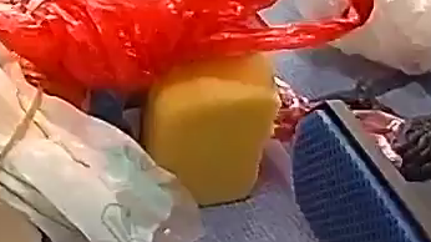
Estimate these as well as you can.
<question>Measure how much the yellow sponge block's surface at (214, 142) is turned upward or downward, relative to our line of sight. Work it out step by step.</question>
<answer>Normal (right, down, forward): (0.30, 0.64, -0.71)
Result: Down by 44 degrees</answer>
